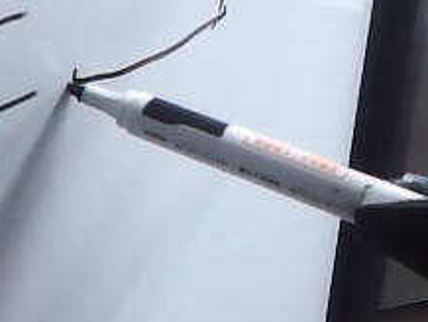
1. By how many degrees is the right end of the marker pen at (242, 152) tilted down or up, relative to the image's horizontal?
down by 21 deg
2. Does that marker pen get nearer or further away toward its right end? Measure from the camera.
nearer
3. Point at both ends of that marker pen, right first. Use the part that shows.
(416, 220) and (68, 84)
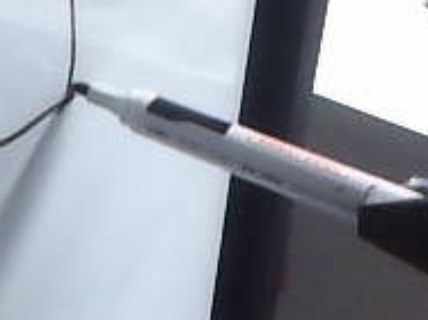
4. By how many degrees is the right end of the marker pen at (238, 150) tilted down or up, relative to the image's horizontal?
down by 21 deg
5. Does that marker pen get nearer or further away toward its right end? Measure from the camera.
nearer
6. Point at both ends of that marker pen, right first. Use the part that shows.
(409, 217) and (74, 85)
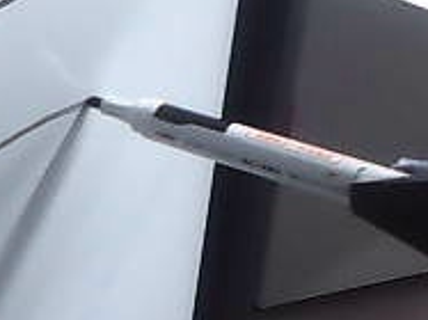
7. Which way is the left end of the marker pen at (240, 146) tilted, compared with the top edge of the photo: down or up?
up
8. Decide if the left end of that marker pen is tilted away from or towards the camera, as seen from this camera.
away
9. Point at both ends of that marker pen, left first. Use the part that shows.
(89, 100) and (397, 195)
